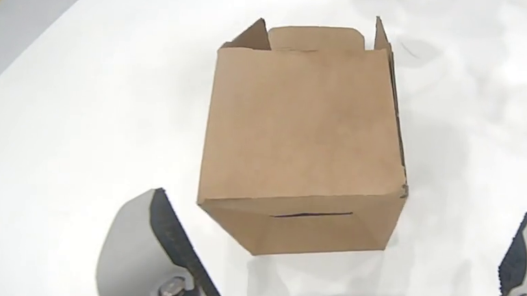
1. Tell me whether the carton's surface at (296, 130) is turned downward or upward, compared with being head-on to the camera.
Up.
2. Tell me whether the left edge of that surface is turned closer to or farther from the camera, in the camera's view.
Farther.
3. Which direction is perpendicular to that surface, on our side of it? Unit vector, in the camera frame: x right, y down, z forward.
(-0.21, -0.53, -0.82)
